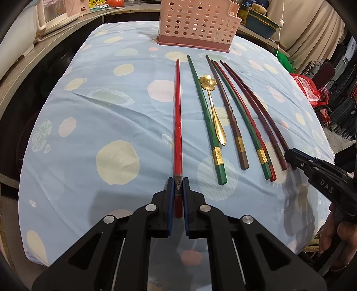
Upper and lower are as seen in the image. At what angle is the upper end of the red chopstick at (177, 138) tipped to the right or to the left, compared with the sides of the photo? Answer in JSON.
{"direction": "none", "degrees": 0}
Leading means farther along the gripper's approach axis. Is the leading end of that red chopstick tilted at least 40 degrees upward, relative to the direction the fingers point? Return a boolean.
True
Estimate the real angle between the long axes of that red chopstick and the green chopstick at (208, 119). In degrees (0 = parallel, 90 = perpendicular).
6 degrees
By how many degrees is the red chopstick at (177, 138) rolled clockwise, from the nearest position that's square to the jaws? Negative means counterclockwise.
0
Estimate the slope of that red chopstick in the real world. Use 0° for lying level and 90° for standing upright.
1 degree
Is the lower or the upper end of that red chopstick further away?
Upper
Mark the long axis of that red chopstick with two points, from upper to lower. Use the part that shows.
(177, 59) and (178, 218)
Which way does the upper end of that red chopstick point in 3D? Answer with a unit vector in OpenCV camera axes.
(0.00, -0.89, 0.45)
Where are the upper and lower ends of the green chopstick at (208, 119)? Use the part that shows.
(187, 55) and (223, 184)
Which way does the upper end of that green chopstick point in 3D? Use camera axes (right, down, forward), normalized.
(-0.11, -0.90, 0.43)
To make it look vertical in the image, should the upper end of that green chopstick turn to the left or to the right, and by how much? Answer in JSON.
{"turn": "right", "degrees": 15}
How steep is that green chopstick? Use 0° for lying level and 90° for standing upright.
1 degree
